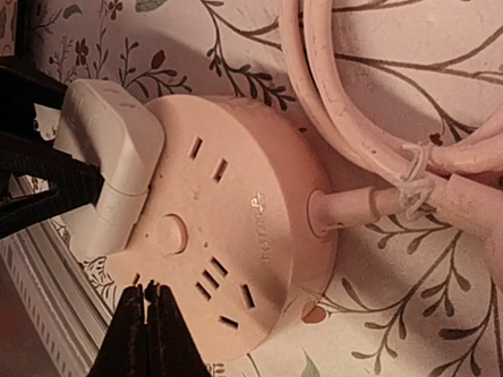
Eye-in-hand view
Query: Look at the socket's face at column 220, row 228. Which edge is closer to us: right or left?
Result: Right.
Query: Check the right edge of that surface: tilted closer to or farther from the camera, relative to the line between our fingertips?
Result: Closer.
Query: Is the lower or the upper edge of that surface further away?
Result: Lower.
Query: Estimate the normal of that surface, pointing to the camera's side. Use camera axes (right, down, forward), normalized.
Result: (-0.60, 0.10, -0.79)
